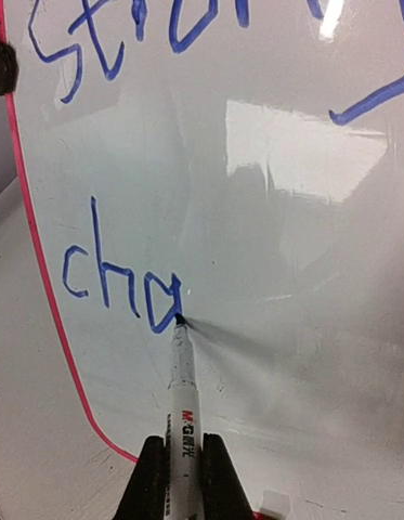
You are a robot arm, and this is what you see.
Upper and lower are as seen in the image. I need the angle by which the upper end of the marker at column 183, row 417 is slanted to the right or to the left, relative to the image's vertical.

1° left.

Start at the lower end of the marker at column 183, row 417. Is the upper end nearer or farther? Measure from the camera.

Farther.

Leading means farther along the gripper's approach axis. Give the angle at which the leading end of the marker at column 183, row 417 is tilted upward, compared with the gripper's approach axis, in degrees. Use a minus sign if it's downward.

1

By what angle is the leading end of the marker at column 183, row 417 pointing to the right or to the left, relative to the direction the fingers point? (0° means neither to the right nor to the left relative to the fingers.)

1° left.

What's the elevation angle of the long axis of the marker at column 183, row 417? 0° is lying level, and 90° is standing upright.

24°.

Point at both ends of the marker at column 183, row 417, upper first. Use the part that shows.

column 181, row 314 and column 185, row 519

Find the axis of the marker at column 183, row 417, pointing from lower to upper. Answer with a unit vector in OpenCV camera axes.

[-0.05, -0.46, 0.89]

